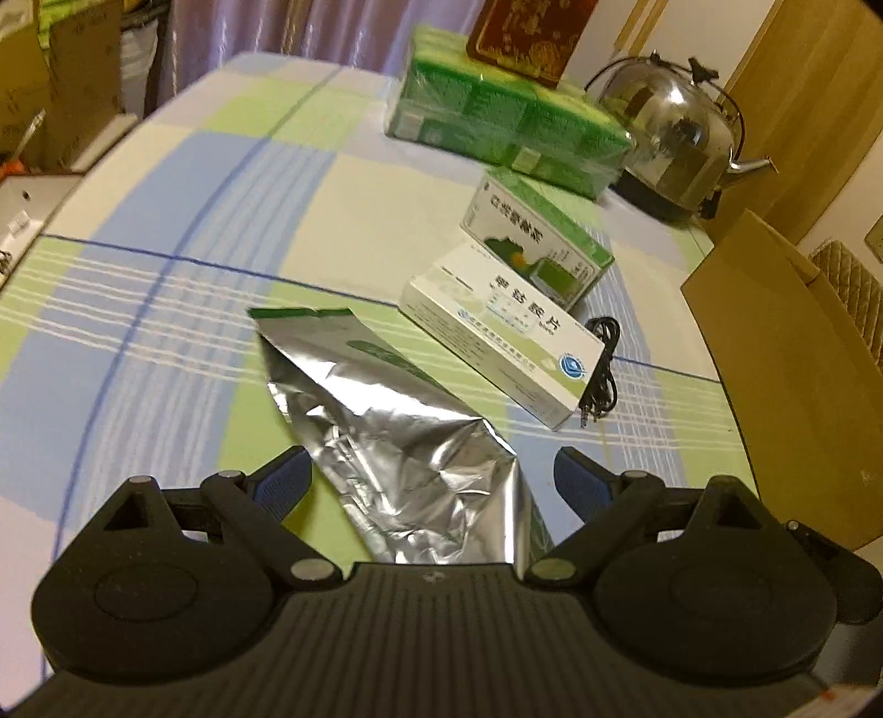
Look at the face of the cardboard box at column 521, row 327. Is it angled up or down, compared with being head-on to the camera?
Up

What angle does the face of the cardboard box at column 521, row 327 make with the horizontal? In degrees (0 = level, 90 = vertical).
1°

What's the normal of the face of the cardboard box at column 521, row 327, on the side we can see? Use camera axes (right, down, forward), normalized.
(0.31, -0.53, -0.79)

